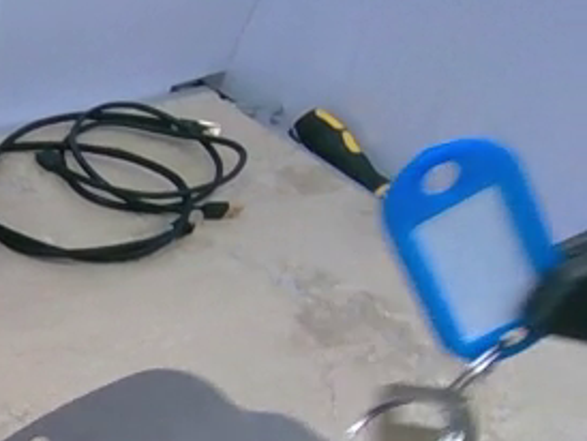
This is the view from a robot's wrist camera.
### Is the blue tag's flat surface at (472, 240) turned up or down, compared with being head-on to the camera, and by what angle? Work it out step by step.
Normal (right, down, forward): [0.35, 0.22, -0.91]
Result: down by 16°

